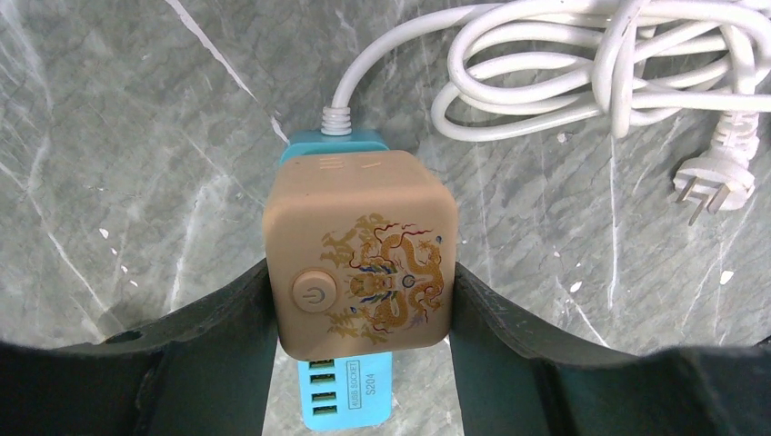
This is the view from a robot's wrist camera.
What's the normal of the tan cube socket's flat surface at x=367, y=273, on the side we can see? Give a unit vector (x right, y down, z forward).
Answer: x=0.13, y=0.32, z=-0.94
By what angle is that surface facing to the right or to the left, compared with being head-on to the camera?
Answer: 6 degrees to the right
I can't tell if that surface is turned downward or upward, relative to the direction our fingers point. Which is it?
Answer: upward
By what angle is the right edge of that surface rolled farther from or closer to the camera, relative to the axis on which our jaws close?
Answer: 8 degrees farther from the camera
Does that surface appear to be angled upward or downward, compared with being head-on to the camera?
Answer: downward
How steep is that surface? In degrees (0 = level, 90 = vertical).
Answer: 2 degrees
